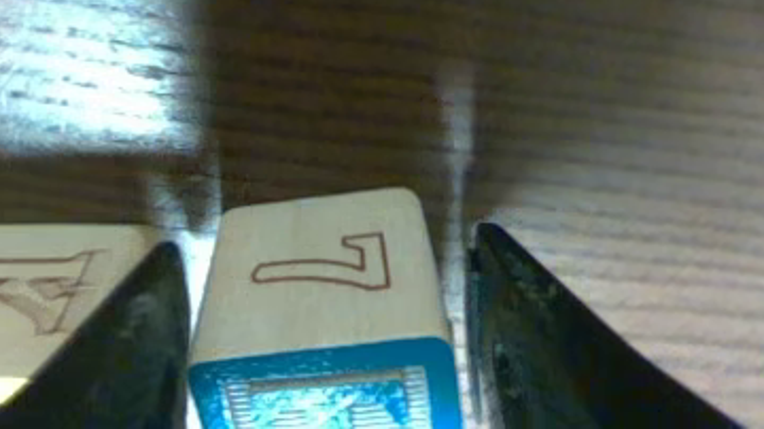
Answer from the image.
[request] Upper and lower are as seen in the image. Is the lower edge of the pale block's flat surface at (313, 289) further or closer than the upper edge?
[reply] Closer.
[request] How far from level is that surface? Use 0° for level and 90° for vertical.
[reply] 89°.
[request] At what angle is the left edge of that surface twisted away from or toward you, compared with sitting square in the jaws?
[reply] 7° away from me.
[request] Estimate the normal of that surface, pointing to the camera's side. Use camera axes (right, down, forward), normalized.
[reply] [-0.08, -0.83, -0.55]
